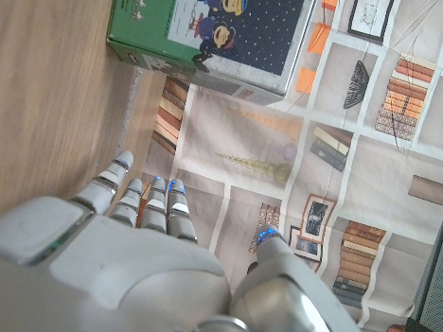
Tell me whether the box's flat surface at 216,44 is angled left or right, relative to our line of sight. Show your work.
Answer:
Normal (right, down, forward): [0.18, 0.10, -0.98]
Result: right
